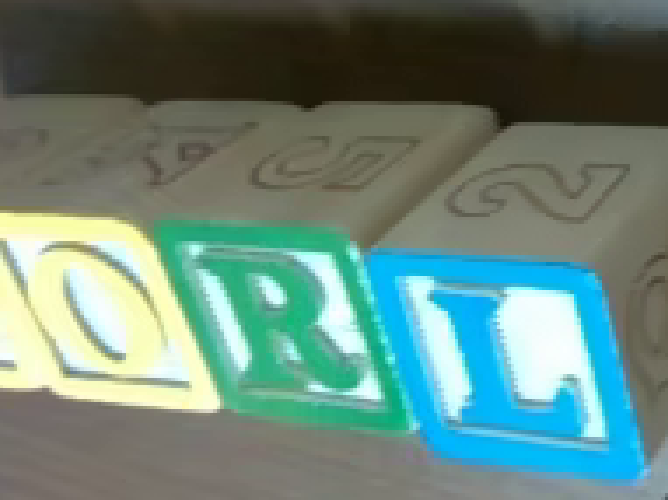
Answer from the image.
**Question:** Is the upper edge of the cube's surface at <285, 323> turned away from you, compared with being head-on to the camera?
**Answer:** no

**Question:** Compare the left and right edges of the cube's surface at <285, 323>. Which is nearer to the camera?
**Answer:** right

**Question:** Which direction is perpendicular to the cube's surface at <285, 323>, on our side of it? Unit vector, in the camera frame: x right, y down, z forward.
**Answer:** [-0.60, 0.53, -0.61]

